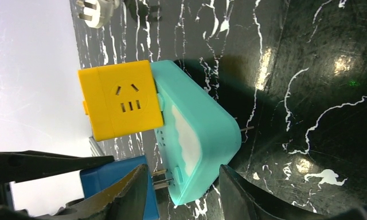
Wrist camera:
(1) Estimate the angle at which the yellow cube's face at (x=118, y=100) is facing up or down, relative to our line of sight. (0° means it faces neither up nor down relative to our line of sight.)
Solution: Up by 5°
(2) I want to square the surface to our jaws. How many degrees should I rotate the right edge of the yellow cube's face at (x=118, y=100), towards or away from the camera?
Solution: Turn it towards the camera by 19°
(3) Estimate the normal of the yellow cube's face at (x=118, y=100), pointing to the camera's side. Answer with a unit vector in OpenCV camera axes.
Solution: x=0.32, y=-0.05, z=-0.95
